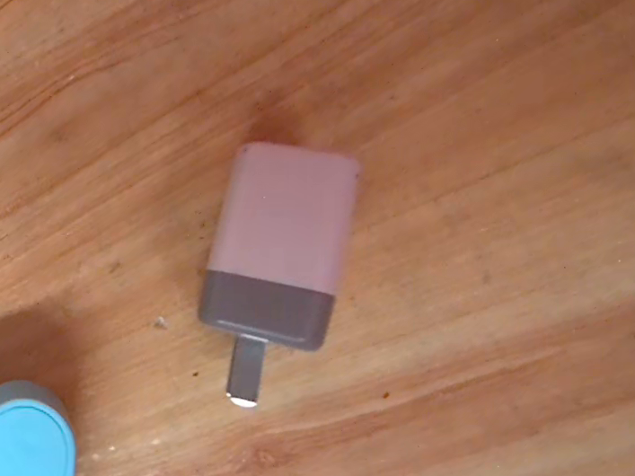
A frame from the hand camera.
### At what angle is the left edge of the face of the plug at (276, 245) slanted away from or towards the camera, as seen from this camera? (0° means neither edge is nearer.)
6 deg towards the camera

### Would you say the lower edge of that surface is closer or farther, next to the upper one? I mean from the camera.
closer

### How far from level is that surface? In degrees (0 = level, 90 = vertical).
3 deg

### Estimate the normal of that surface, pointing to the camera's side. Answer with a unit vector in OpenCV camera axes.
(0.15, -0.15, -0.98)

